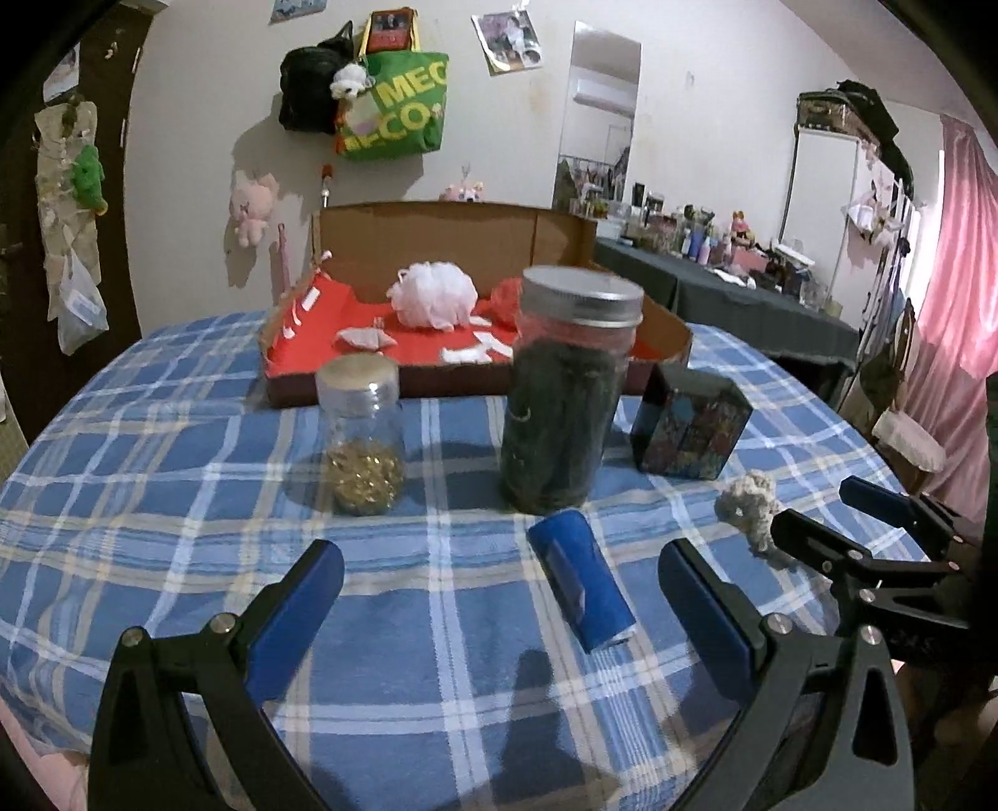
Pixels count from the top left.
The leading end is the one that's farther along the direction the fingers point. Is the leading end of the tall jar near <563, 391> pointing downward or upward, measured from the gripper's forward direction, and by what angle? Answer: Downward by 69°.
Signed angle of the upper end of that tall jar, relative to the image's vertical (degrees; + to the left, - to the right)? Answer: -10
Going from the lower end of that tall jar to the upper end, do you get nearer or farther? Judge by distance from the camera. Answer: Nearer.
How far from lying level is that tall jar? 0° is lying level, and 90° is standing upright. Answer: 88°.
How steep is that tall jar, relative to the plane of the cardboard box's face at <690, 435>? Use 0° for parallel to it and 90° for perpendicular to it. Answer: 1°.
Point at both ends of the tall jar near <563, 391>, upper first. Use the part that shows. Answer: <583, 268> and <539, 515>
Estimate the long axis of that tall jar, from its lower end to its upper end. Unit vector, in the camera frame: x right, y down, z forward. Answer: x=0.07, y=-0.85, z=-0.52
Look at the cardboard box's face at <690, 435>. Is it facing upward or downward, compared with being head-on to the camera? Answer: Downward.
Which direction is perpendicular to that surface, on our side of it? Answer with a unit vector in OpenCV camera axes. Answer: x=-0.10, y=0.53, z=-0.84
